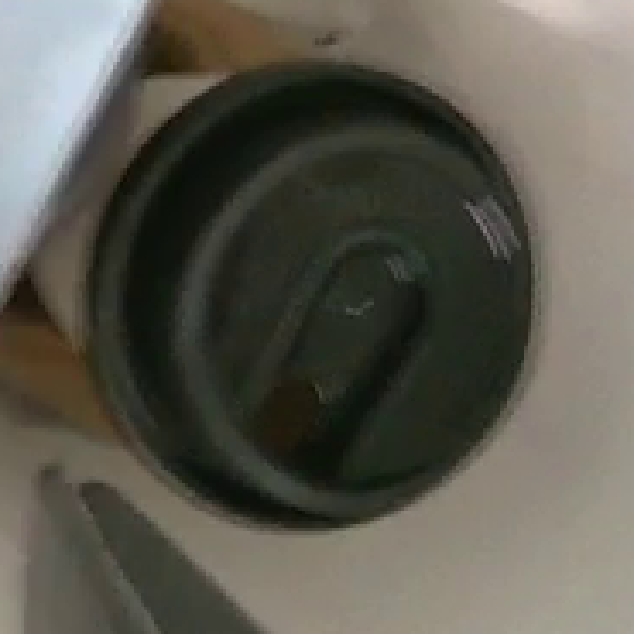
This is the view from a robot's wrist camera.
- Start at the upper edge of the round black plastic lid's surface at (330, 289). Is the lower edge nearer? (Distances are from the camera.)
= no
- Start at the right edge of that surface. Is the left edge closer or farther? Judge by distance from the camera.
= closer
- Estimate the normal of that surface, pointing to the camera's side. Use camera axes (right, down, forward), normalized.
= (0.48, 0.33, -0.81)
